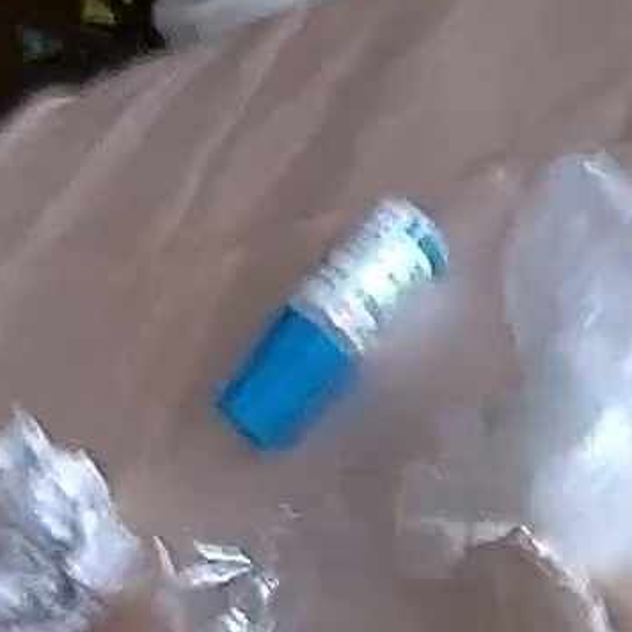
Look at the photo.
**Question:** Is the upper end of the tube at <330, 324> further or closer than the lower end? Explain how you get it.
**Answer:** Ends: upper <423, 212>; lower <241, 439>
Axis, lower to upper (right, down, forward): x=0.63, y=-0.76, z=0.19
Result: further

